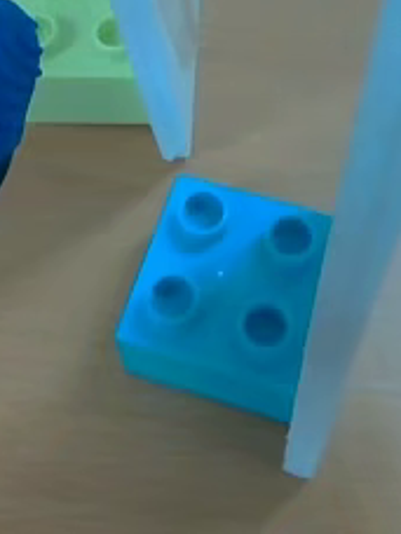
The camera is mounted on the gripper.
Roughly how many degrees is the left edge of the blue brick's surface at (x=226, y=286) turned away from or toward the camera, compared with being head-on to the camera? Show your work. Normal (right, down, forward): (-0.10, -0.27, -0.96)
Result: away by 5 degrees
